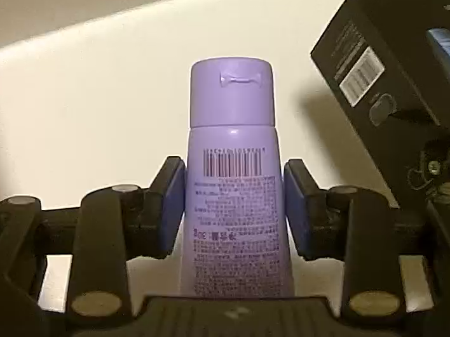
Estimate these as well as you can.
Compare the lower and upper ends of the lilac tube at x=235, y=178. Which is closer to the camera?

Lower.

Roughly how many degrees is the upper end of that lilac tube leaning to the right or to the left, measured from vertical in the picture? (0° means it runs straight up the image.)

Left by 2 degrees.

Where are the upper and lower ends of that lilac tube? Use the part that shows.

x=231, y=57 and x=240, y=298

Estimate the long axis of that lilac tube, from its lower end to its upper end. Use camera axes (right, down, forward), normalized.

x=-0.03, y=-0.95, z=0.32

